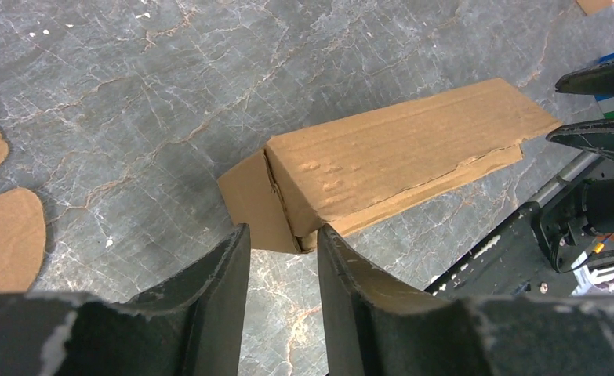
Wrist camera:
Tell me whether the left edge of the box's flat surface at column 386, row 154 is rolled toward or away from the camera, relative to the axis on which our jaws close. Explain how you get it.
Normal (right, down, forward): [0.25, -0.52, -0.82]
Line between the fingertips: [1.00, -0.01, 0.06]
Result: toward
